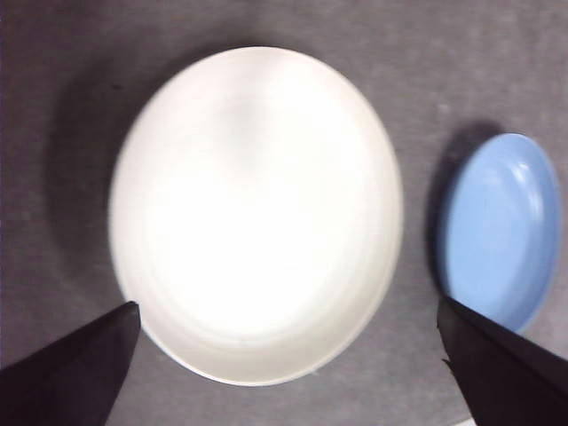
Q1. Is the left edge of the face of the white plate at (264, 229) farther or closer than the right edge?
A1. closer

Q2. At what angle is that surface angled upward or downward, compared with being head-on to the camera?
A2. 7° down

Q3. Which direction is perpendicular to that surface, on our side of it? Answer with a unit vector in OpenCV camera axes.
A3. [0.54, 0.07, -0.84]

